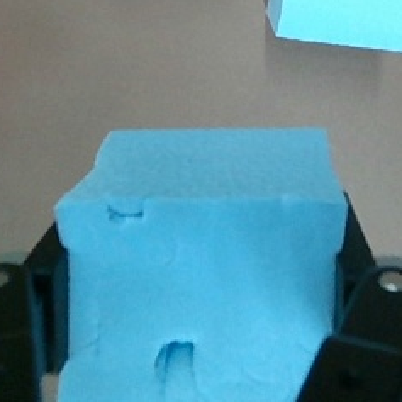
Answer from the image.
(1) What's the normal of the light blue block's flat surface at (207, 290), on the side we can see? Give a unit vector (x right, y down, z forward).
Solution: (-0.05, 0.35, -0.94)
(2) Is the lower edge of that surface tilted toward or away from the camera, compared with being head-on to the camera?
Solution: away
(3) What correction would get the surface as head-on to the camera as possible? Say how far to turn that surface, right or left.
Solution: turn it right by 2°
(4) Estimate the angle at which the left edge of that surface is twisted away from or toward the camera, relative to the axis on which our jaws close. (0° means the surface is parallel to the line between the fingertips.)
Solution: toward by 2°
